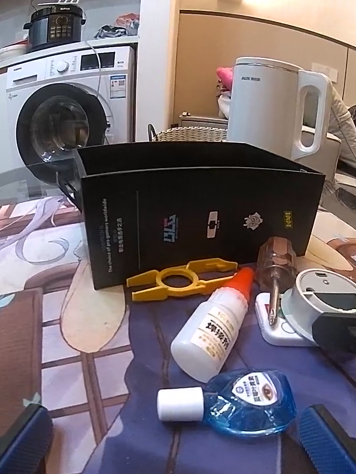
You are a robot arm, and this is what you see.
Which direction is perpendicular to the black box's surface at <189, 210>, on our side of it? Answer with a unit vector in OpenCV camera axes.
x=0.36, y=0.41, z=-0.84
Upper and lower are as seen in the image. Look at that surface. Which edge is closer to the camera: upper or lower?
upper
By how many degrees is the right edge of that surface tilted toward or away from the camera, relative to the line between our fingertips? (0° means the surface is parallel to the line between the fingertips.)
21 degrees away
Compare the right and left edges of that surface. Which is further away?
right
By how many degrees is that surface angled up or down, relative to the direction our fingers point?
27 degrees down
